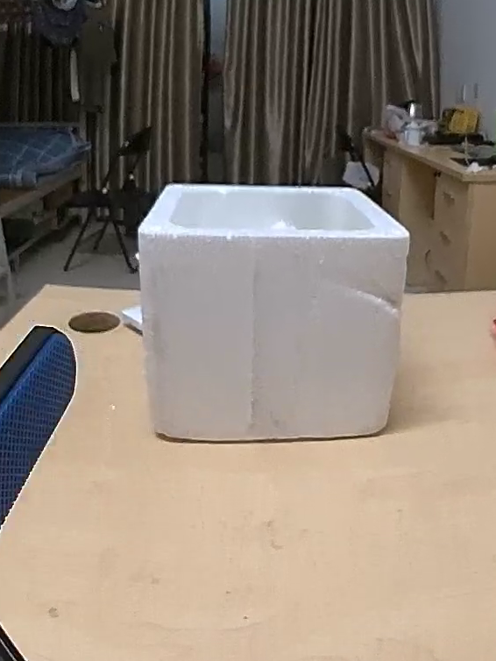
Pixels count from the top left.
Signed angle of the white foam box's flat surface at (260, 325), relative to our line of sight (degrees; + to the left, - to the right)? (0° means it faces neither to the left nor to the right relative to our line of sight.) -4
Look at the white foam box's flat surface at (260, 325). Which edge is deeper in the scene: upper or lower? The lower edge
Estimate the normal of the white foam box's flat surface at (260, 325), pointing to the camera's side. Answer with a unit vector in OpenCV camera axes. [0.03, 0.44, -0.90]
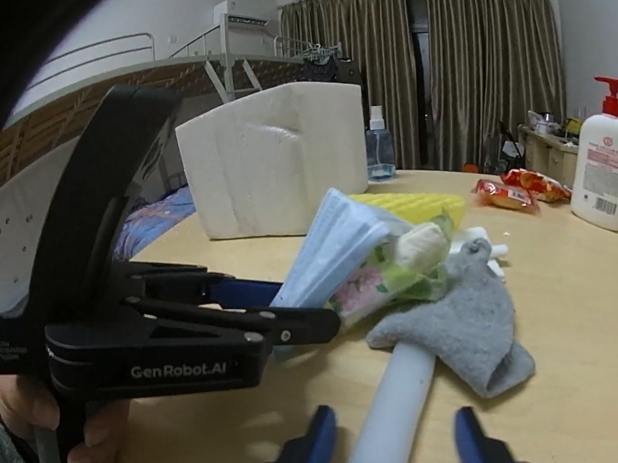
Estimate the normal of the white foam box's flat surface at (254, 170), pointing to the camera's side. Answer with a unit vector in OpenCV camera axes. [-0.41, 0.42, -0.81]
